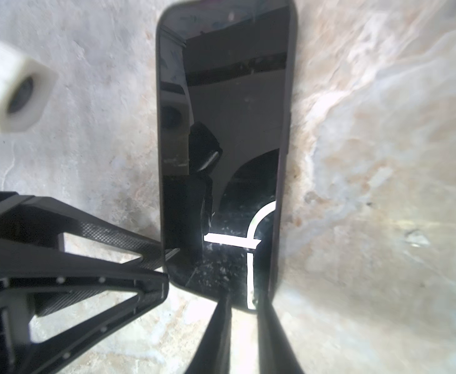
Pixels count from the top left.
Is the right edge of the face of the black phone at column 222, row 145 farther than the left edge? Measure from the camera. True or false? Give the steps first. Normal (right, down, forward): x=-0.42, y=0.14, z=-0.90
Result: False
